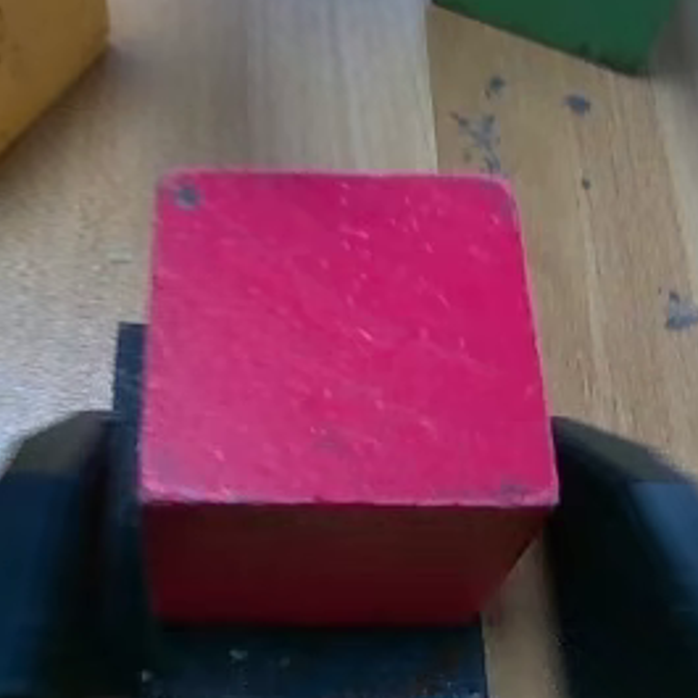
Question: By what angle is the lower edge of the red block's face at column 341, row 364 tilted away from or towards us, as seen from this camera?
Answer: 29 deg towards

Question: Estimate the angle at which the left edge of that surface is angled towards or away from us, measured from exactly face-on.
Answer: 7 deg towards

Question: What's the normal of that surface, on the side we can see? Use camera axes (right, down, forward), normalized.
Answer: (0.11, -0.49, -0.86)

